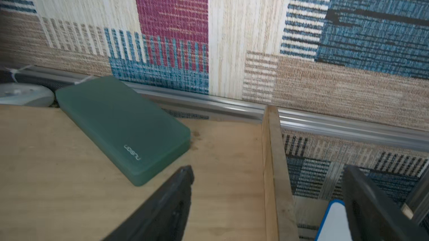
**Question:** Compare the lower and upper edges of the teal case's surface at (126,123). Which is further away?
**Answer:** the upper edge

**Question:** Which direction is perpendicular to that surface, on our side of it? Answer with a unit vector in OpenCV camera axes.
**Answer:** x=0.00, y=-0.75, z=-0.67

